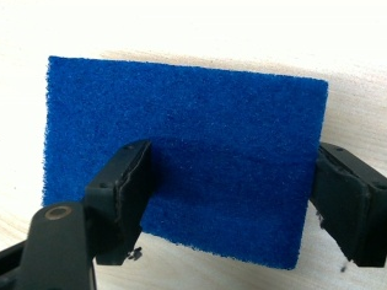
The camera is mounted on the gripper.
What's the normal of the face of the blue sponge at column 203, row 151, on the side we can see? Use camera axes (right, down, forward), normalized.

[-0.27, 0.11, -0.96]

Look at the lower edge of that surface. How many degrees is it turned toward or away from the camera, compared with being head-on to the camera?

away from the camera by 8 degrees

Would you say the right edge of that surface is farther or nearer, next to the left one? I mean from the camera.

nearer

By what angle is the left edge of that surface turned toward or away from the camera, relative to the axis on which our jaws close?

away from the camera by 13 degrees

